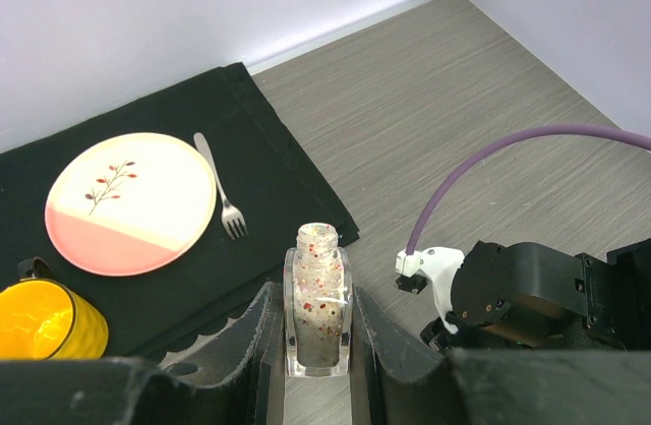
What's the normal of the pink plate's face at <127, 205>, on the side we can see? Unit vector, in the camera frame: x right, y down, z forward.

x=0.05, y=-0.50, z=-0.86

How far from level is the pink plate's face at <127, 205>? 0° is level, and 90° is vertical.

1 degree

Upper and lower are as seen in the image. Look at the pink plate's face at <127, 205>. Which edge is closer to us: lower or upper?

The lower edge

